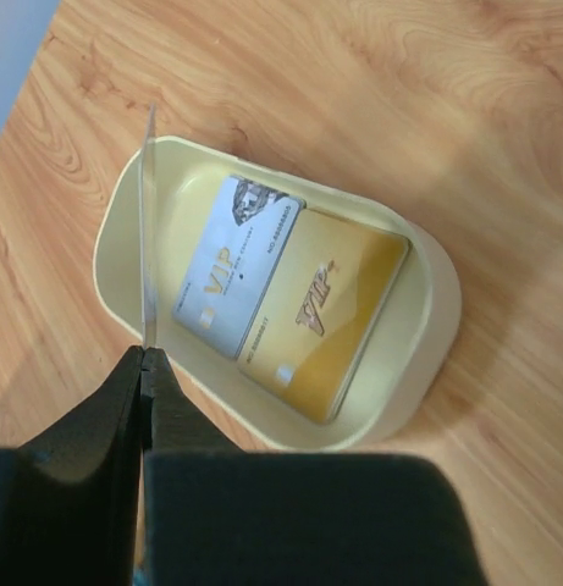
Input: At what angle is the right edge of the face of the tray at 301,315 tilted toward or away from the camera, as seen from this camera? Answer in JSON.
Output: {"direction": "toward", "degrees": 30}
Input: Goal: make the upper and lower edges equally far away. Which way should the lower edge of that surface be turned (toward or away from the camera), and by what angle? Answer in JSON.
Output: {"turn": "away", "degrees": 5}
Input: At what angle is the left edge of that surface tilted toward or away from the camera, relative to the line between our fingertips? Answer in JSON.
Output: {"direction": "away", "degrees": 44}
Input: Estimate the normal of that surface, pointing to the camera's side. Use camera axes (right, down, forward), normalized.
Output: (-0.53, -0.10, -0.84)
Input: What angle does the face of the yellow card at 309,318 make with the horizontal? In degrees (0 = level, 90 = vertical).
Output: 0°.
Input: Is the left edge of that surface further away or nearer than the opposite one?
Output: Further away.
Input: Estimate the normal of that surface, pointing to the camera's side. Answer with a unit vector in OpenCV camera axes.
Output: (-0.56, -0.11, -0.82)
